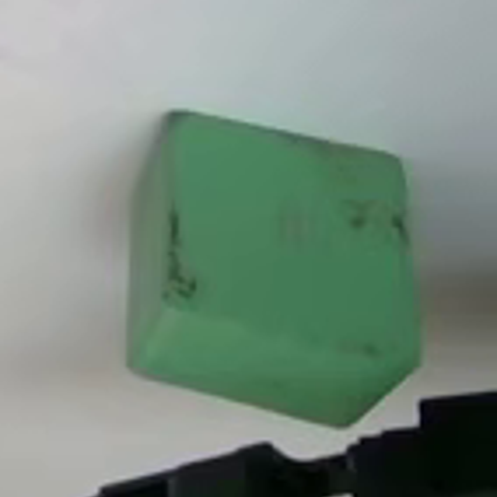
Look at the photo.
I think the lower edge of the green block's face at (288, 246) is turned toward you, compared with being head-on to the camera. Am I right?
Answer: Yes.
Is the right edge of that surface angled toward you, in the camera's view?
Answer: No.
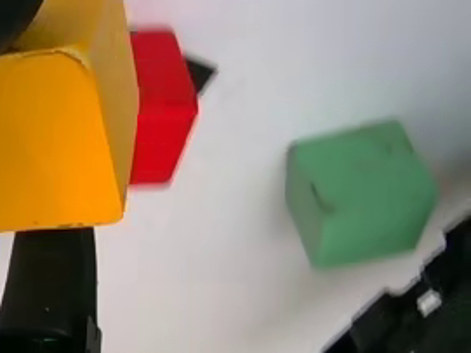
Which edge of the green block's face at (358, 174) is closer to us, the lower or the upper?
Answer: The lower edge.
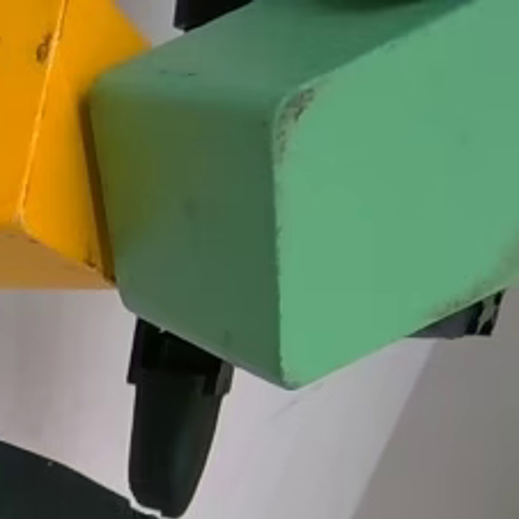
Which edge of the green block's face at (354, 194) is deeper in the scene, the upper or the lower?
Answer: The lower edge.
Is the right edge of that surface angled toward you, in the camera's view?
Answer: No.
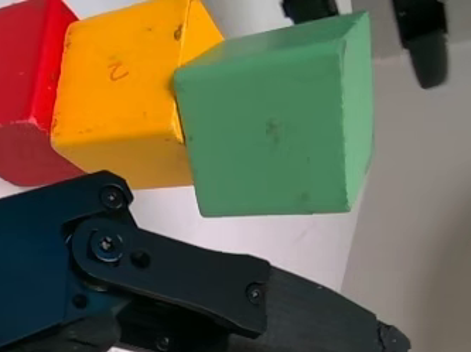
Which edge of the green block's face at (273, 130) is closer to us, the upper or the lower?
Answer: The upper edge.
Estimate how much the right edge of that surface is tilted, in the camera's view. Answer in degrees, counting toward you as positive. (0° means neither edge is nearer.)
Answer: 14
